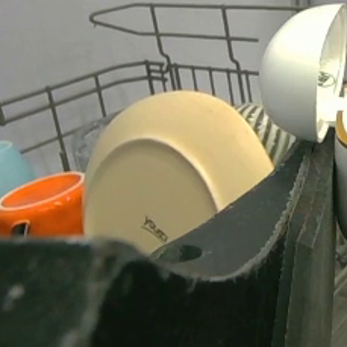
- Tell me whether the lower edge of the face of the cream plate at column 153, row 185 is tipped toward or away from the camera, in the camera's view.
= Away from the camera.
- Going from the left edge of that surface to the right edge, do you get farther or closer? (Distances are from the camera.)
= Closer.
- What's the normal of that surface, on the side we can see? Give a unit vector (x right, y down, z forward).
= (-0.72, 0.15, -0.68)
